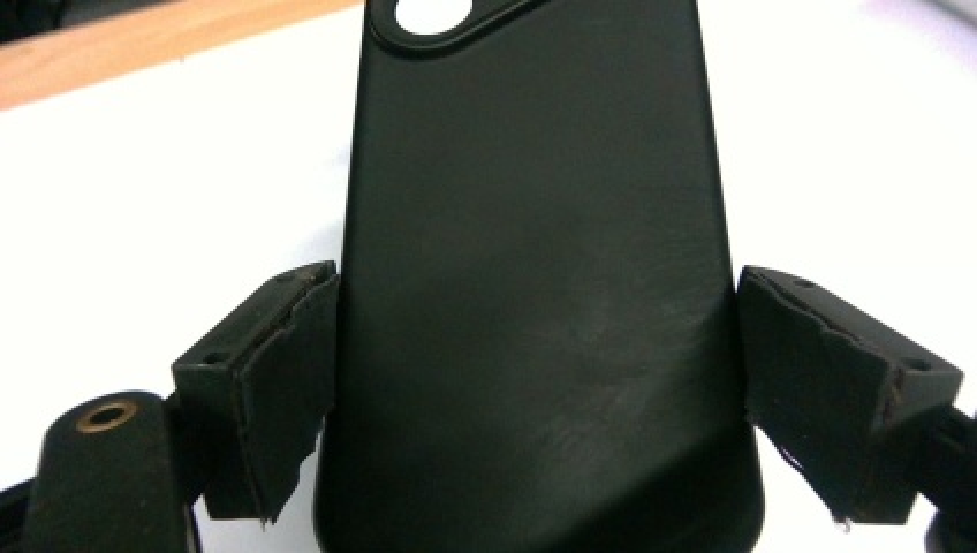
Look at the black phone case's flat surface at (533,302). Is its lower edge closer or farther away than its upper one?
closer
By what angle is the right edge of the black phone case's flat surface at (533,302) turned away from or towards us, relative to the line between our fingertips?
1 degree towards us
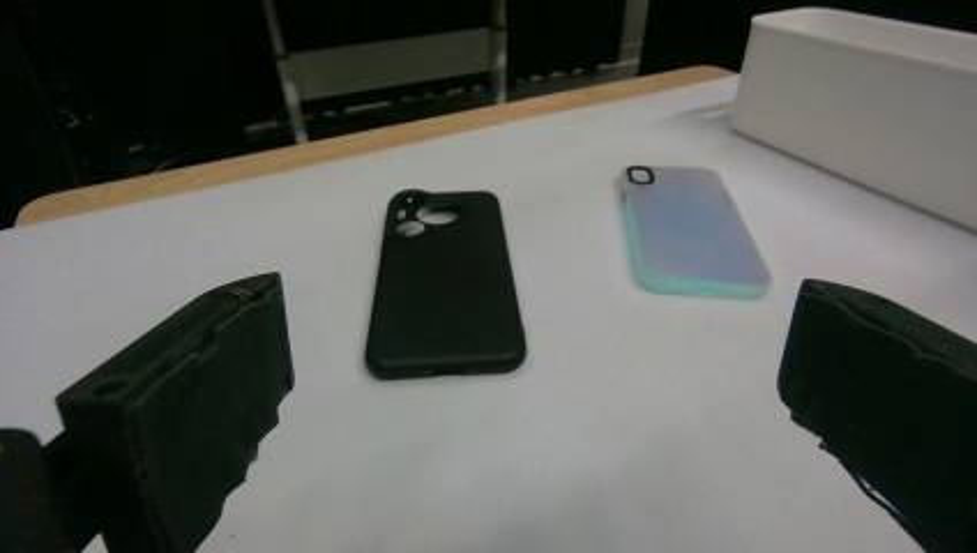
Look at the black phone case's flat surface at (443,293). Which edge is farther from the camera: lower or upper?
the upper edge
